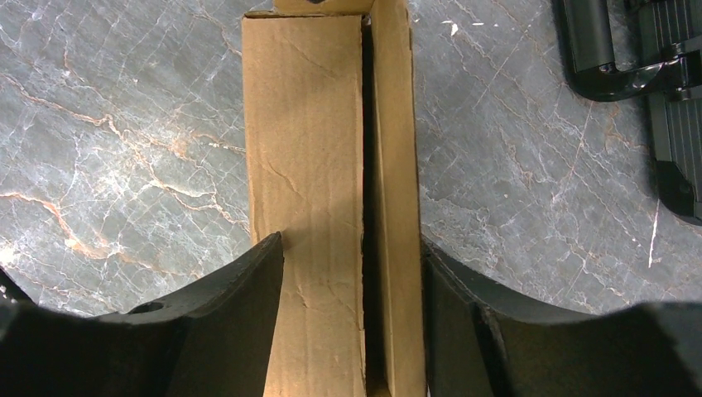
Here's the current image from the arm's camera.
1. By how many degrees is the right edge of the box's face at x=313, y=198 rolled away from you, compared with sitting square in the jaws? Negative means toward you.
1
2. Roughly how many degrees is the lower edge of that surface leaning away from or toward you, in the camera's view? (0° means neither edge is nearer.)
Away by 7 degrees
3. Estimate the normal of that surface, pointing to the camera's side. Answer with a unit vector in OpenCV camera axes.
(0.02, 0.12, -0.99)
